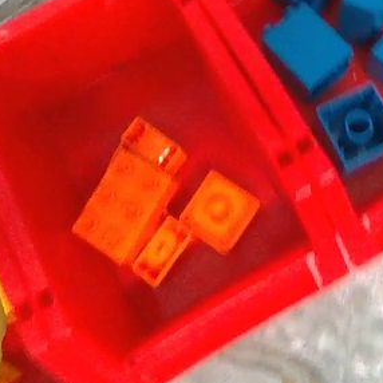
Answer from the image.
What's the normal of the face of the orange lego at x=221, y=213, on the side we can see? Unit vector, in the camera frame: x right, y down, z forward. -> (-0.14, -0.15, -0.98)
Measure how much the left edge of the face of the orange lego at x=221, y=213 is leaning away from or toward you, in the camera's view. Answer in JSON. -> {"direction": "away", "degrees": 5}
